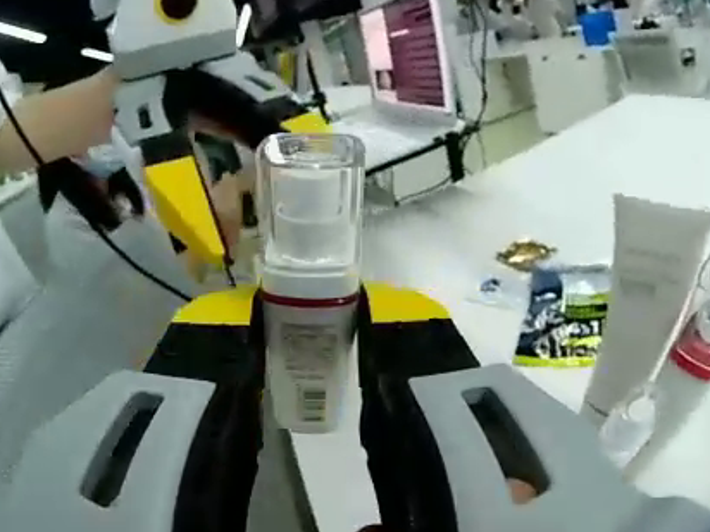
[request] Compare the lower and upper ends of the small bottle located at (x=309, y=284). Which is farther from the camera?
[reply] the lower end
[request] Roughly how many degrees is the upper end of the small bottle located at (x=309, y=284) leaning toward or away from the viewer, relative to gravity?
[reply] away from the viewer by 2 degrees
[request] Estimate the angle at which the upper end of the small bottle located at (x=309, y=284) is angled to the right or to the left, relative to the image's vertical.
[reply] 0 degrees
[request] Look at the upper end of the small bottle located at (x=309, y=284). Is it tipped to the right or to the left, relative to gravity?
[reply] to the right
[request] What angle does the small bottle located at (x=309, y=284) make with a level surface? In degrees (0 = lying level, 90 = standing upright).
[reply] 74 degrees
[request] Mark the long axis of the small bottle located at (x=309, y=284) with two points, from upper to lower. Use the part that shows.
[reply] (x=310, y=135) and (x=309, y=431)
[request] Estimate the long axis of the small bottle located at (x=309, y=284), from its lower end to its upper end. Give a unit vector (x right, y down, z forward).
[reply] (0.03, -0.90, -0.42)
